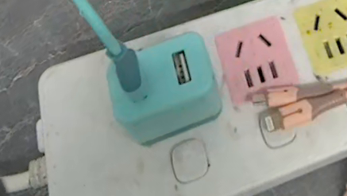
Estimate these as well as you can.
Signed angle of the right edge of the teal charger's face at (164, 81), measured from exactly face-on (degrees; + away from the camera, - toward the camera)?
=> -8
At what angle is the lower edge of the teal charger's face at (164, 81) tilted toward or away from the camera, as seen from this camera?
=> Toward the camera by 14 degrees.
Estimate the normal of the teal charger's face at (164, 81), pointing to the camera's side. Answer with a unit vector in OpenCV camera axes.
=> x=-0.13, y=-0.22, z=-0.97
